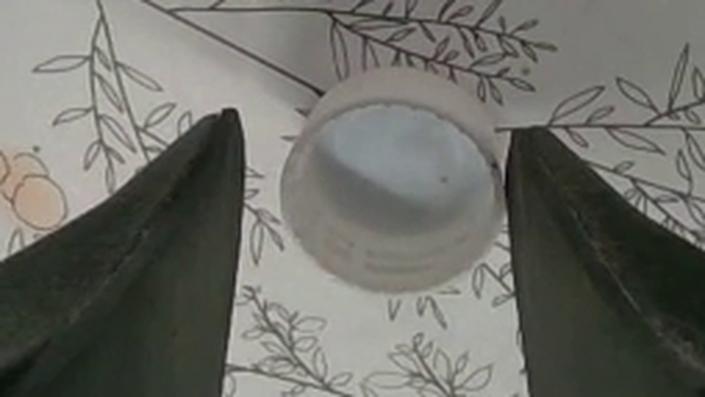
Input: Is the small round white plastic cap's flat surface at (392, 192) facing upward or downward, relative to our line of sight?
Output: Downward.
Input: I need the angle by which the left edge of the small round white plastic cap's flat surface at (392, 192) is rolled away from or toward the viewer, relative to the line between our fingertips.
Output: 1 degree toward the viewer.
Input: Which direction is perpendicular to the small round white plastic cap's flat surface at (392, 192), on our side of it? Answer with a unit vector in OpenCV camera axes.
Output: x=-0.02, y=0.41, z=-0.91
